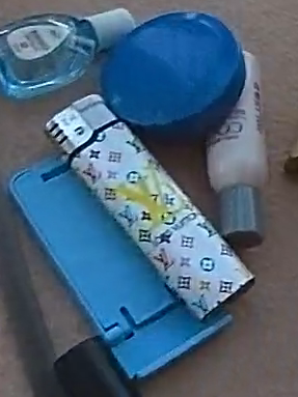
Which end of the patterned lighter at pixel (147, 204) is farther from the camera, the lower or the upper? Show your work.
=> Ends: lower (227, 303); upper (66, 106)
Axis, upper to lower (right, down, forward): (0.61, 0.74, -0.27)
Result: Upper.
